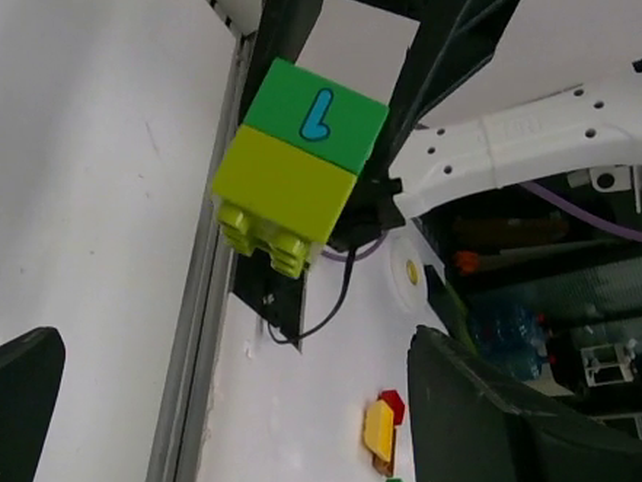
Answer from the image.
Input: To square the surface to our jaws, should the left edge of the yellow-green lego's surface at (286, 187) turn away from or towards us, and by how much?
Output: Turn it 4 degrees towards us
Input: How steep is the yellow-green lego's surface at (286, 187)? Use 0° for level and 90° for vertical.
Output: 57 degrees
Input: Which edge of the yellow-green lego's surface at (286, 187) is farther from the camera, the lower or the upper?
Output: Upper
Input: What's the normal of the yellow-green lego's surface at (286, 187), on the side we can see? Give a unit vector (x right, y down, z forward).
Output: x=0.07, y=-0.19, z=-0.98
